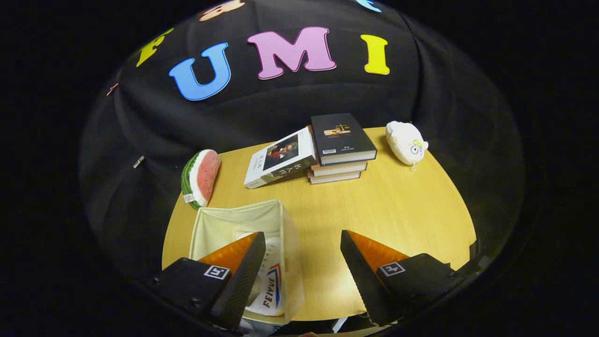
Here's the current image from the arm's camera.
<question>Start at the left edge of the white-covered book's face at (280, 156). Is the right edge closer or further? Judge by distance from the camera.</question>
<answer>Closer</answer>
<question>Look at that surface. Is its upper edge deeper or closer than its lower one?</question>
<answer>Deeper</answer>
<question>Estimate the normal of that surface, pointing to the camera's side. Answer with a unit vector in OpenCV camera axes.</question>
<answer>(-0.52, -0.58, -0.63)</answer>
